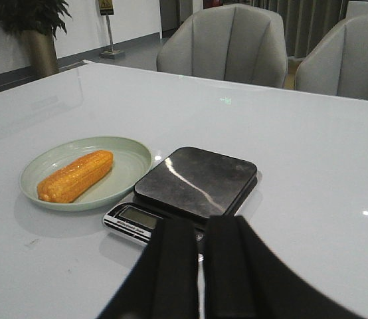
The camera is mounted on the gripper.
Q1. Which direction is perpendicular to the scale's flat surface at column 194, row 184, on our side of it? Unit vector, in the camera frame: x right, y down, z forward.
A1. [-0.04, -0.85, -0.52]

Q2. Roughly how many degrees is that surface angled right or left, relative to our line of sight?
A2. 3 deg left

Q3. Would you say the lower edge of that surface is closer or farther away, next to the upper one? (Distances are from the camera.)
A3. Closer

